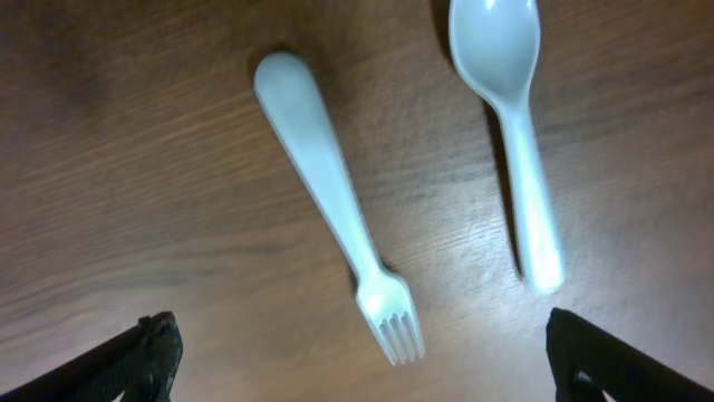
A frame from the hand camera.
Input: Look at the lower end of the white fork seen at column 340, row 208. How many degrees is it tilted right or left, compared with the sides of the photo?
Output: 25° right
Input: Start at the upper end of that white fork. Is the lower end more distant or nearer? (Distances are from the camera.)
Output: more distant
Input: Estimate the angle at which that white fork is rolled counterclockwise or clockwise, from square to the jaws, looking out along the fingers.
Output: 22° counterclockwise
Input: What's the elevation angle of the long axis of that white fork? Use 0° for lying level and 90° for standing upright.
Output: 2°
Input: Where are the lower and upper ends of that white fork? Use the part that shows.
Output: column 412, row 361 and column 269, row 55
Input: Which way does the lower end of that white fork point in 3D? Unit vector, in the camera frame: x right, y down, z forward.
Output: x=0.36, y=0.82, z=0.44
